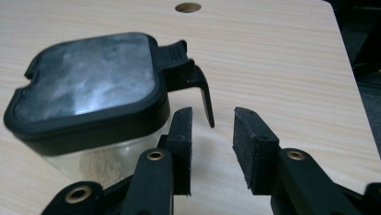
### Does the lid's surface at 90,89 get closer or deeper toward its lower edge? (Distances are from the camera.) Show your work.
Normal (right, down, forward): (-0.05, -0.65, -0.76)
Result: closer

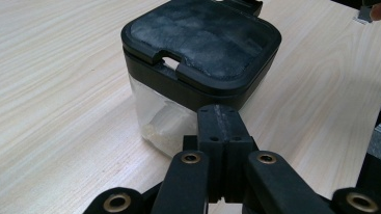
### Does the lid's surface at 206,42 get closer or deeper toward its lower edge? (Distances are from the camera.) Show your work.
Normal (right, down, forward): (0.06, -0.63, -0.77)
Result: closer

